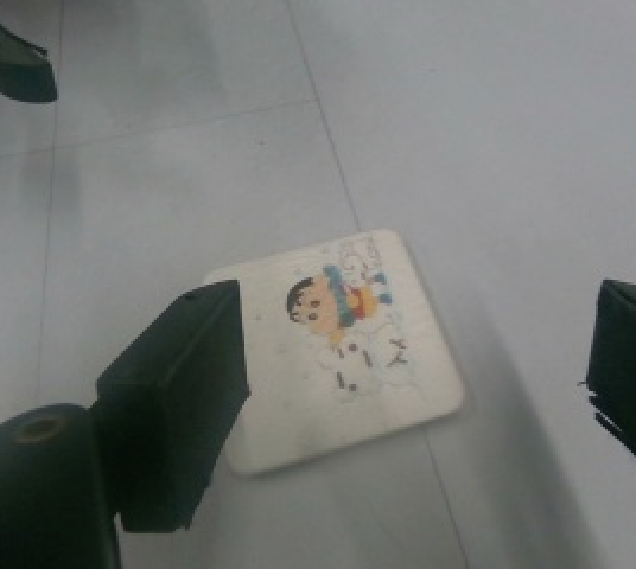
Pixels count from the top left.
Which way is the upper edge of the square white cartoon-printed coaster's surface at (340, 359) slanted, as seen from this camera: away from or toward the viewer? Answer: away
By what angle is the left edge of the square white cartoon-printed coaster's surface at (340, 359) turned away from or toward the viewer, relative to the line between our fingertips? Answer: 3 degrees away
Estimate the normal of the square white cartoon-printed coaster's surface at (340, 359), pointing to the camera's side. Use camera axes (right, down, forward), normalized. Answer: [-0.13, -0.52, -0.84]
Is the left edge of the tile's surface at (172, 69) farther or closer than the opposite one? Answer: farther
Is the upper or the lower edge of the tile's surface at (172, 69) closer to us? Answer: lower
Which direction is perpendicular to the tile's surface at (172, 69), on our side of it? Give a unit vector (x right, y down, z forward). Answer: [-0.09, -0.50, -0.86]
